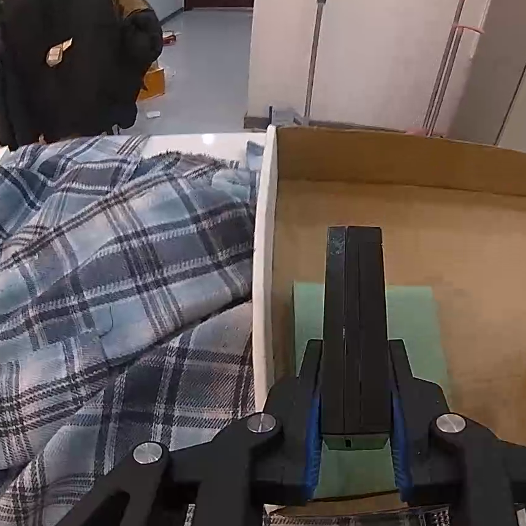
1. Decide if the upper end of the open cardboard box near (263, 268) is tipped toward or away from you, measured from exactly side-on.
away
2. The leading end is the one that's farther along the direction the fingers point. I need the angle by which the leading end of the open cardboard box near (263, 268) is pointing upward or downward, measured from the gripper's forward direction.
up by 38°
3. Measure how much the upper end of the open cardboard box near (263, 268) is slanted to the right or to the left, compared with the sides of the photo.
right by 2°
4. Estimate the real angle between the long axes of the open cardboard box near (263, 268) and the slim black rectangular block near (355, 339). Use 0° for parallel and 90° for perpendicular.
8°
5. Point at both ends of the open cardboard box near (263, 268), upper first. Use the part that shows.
(272, 125) and (264, 410)
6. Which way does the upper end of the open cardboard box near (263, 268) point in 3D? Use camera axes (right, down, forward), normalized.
[0.03, -0.81, 0.59]
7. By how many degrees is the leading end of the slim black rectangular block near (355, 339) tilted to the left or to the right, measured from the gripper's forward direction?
right by 2°
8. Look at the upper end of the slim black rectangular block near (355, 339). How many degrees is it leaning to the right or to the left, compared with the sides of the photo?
right by 1°
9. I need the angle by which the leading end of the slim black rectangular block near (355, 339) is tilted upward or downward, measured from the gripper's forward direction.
up by 37°
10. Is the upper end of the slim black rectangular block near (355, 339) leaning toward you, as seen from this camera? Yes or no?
no
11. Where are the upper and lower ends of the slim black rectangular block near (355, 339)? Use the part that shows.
(357, 226) and (353, 451)
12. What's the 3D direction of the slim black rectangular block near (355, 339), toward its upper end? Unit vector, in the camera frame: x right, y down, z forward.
[0.16, -0.80, 0.57]
